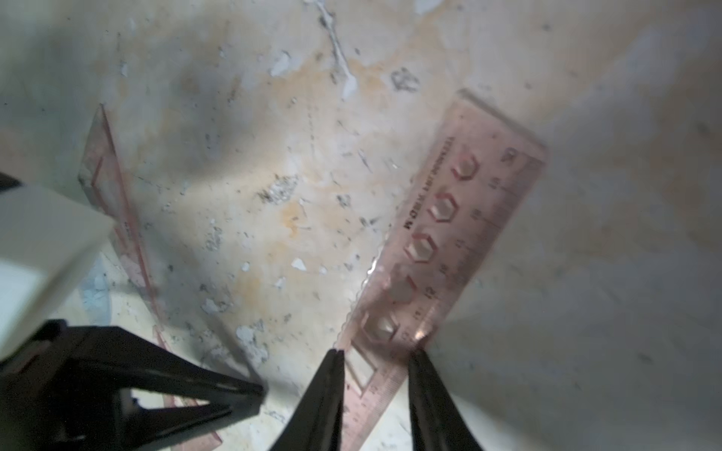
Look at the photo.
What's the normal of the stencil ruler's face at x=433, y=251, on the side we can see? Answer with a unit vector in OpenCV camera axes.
x=-0.42, y=0.20, z=-0.88
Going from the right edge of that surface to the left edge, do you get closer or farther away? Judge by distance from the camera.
Farther away.
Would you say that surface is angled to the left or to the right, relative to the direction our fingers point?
Left.
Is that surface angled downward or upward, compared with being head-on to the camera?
Down.
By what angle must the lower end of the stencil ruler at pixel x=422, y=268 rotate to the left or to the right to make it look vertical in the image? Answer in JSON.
{"turn": "right", "degrees": 27}
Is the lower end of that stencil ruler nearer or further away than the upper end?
Further away.
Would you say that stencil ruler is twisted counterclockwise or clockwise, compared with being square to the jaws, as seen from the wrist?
CW.
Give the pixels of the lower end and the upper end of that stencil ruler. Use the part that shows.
x=333, y=444 and x=505, y=106
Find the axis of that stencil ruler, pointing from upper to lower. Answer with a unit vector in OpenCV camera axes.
x=-0.36, y=0.86, z=0.36
